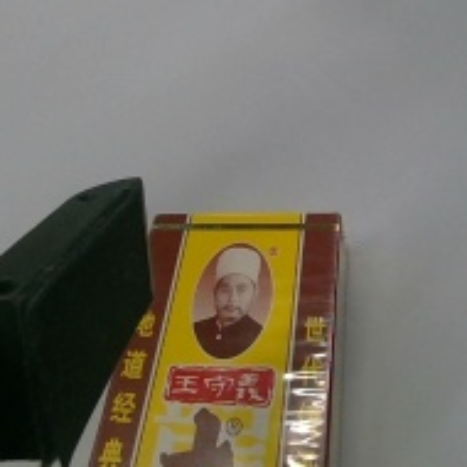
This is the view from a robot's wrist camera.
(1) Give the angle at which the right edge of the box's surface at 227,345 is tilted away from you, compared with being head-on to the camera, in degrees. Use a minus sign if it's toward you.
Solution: -16
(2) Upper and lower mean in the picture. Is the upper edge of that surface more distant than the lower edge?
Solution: Yes
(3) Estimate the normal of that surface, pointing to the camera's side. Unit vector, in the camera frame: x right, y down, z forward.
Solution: x=-0.25, y=-0.46, z=-0.85
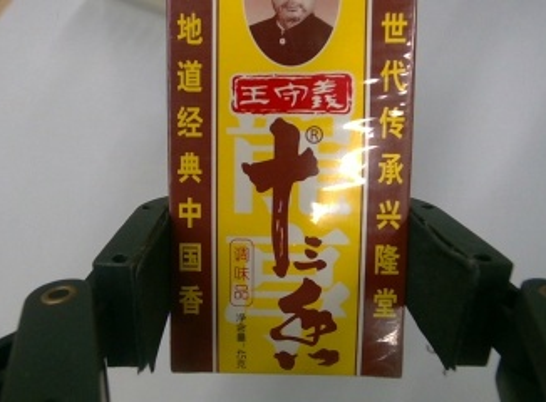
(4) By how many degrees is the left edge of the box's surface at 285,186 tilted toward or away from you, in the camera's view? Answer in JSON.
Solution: {"direction": "toward", "degrees": 4}
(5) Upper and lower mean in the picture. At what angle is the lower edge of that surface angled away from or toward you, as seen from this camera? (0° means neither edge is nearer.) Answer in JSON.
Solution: {"direction": "away", "degrees": 3}
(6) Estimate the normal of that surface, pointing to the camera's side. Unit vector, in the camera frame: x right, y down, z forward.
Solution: x=0.04, y=0.09, z=-1.00
